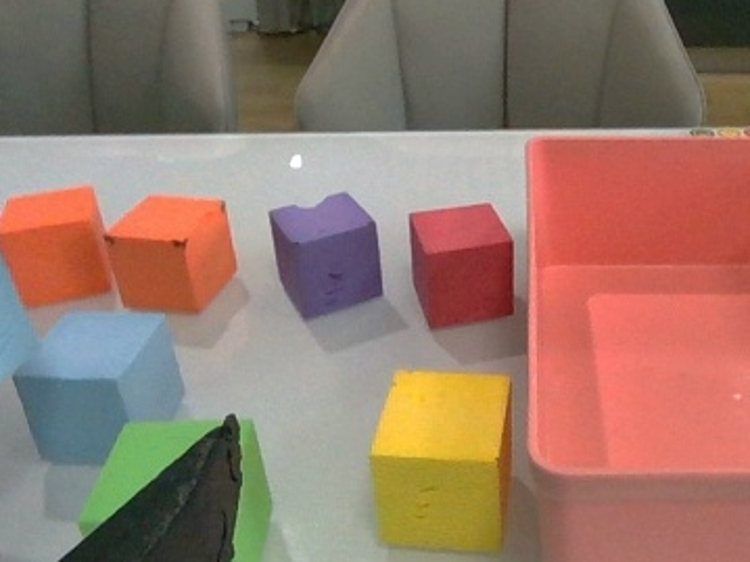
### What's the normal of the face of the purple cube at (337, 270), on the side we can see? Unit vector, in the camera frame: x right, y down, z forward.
[0.38, 0.48, -0.79]

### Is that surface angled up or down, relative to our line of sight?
Down.

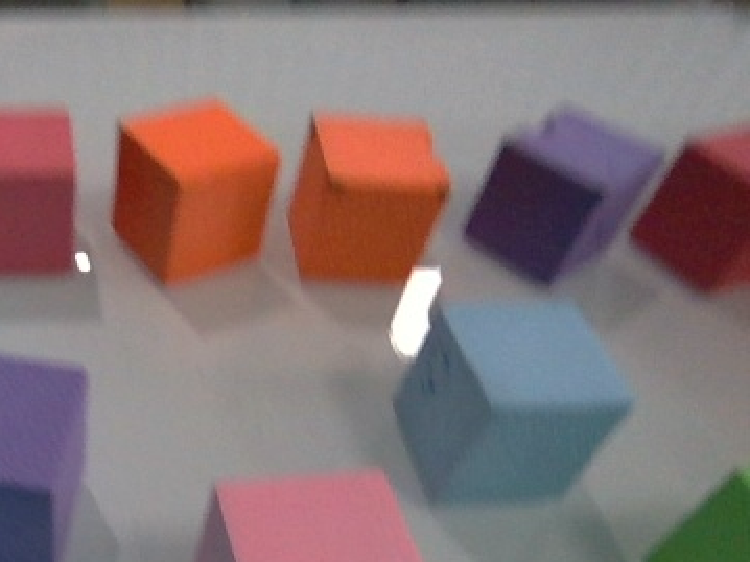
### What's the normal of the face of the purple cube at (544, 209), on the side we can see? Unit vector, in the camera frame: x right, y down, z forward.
[-0.59, 0.27, -0.77]

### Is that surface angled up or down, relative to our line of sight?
Down.

